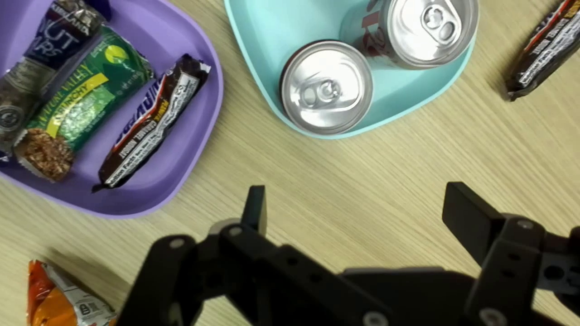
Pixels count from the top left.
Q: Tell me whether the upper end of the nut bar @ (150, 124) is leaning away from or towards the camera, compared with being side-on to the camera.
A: towards the camera
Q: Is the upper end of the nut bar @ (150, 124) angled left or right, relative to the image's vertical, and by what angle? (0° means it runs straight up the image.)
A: right by 36°
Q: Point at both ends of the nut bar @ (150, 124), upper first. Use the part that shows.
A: (199, 57) and (98, 194)
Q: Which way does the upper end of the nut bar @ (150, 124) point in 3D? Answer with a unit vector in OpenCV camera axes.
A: x=0.63, y=-0.77, z=-0.13
